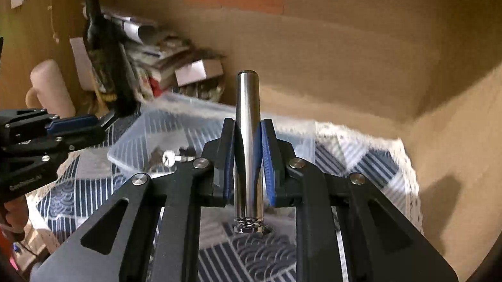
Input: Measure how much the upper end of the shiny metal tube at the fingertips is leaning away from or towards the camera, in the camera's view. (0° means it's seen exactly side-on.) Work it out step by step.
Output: Ends: upper (249, 70); lower (248, 232)
Axis, lower to upper (right, down, forward): x=0.00, y=-0.97, z=0.24
Result: 13 degrees away from the camera
